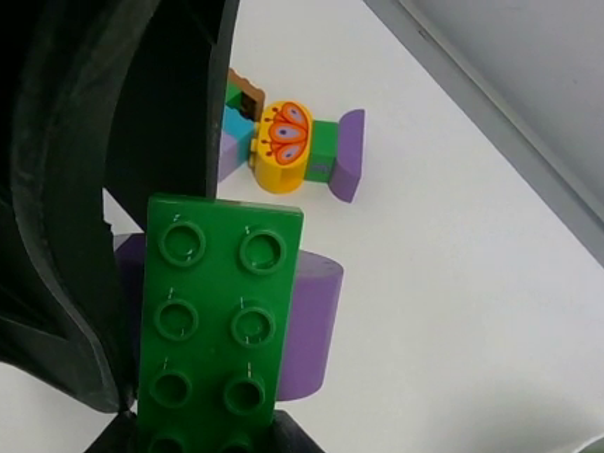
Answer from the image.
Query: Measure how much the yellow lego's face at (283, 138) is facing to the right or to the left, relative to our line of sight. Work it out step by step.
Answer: Normal (right, down, forward): [0.12, -0.54, -0.83]
Result: Right by 7°.
